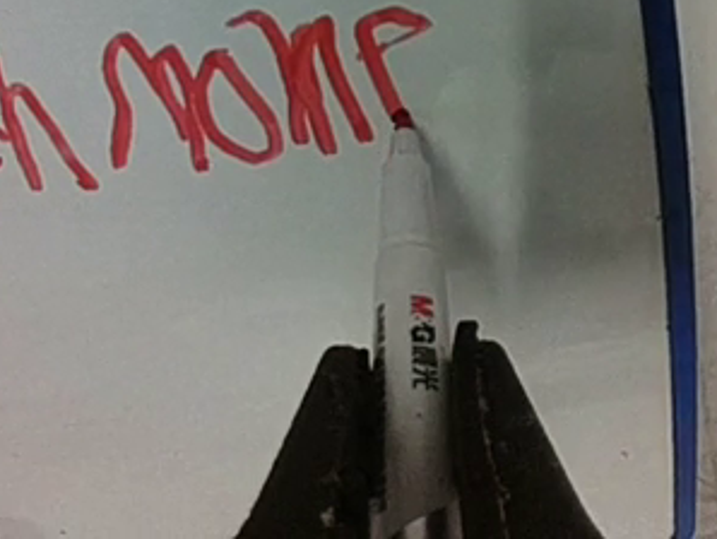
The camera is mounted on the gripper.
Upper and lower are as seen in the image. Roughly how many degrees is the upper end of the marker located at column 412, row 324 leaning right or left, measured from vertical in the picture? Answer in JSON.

{"direction": "left", "degrees": 2}

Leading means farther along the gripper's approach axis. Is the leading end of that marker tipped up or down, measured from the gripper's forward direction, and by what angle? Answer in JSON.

{"direction": "down", "degrees": 11}

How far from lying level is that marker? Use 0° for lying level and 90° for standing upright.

34°

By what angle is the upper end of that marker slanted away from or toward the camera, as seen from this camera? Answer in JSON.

{"direction": "away", "degrees": 55}

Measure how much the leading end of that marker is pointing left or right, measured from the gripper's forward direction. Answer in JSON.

{"direction": "left", "degrees": 1}

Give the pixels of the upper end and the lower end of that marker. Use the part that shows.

column 405, row 111 and column 419, row 538

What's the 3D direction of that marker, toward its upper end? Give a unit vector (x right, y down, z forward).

x=0.04, y=-0.59, z=0.81

